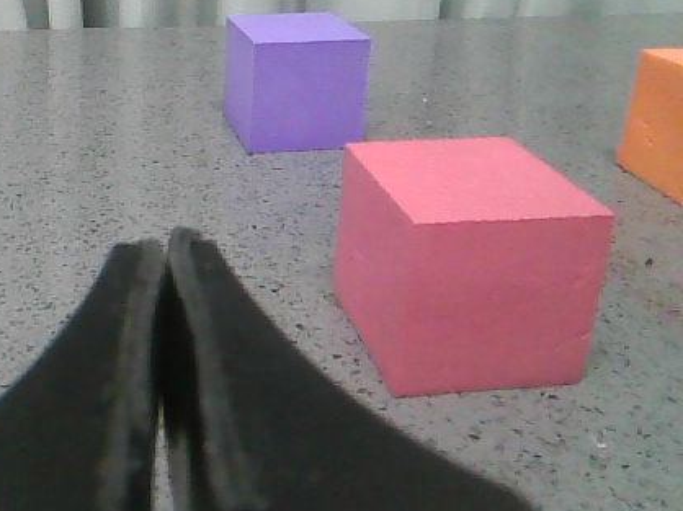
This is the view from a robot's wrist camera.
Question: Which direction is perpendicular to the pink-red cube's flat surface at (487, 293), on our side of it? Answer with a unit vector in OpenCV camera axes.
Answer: x=0.30, y=0.50, z=-0.81

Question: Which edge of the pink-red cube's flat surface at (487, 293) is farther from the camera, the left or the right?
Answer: The right edge

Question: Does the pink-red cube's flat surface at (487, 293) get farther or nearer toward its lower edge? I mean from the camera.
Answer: Farther

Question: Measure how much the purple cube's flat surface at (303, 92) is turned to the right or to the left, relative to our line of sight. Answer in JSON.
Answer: {"direction": "right", "degrees": 21}

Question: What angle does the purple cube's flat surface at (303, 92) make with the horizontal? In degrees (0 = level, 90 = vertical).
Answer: 90 deg

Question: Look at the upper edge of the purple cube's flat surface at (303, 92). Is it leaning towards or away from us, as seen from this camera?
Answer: Towards

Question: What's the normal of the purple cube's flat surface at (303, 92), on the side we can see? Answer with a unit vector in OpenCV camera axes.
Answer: x=0.37, y=0.51, z=-0.78

